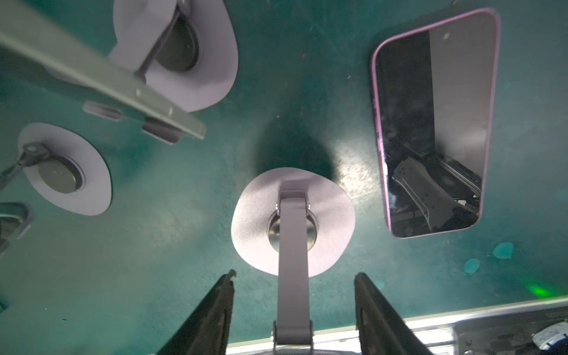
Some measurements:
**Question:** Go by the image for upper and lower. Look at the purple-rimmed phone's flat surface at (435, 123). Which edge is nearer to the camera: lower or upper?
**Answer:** Upper.

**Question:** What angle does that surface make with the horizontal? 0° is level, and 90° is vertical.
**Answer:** 1°.

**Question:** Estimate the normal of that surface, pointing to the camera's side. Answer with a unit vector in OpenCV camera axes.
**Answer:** [-0.10, 0.41, -0.91]

